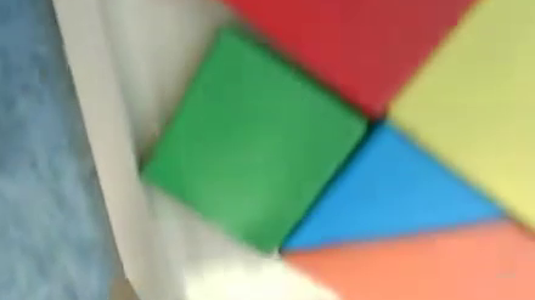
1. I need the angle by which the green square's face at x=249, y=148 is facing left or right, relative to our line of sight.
0 degrees.
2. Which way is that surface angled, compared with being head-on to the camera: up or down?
Down.
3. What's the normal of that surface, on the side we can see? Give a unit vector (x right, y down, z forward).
(0.03, 0.28, -0.96)
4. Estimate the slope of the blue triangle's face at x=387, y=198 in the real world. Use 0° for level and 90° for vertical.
2 degrees.
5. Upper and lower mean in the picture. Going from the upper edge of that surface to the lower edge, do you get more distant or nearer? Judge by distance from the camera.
More distant.
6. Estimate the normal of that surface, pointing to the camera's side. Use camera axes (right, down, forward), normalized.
(0.05, 0.29, -0.96)
